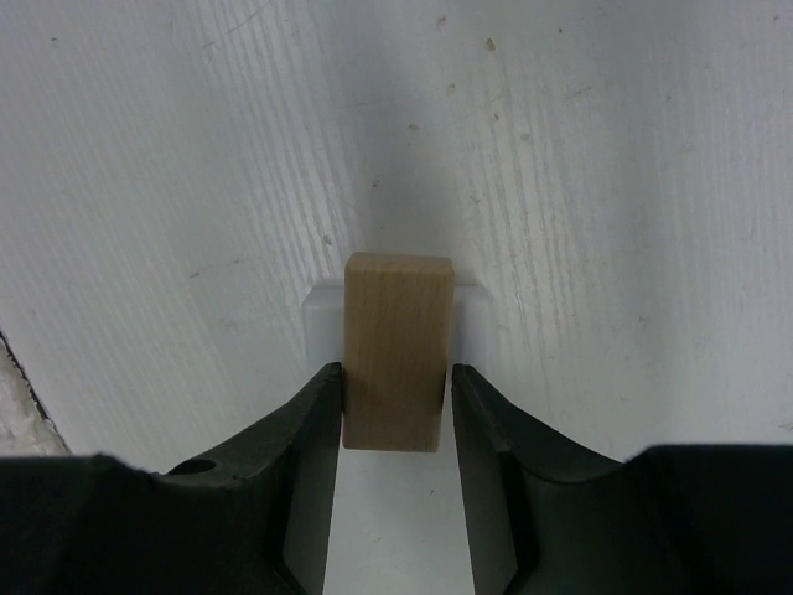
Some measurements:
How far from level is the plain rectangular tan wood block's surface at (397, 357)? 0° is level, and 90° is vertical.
1°.
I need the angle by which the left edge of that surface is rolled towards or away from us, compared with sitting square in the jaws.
1° away.
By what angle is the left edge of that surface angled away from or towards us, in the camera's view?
3° away.
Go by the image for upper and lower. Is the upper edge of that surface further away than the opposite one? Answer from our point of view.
No.
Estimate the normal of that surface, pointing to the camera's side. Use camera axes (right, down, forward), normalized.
x=-0.04, y=0.28, z=-0.96
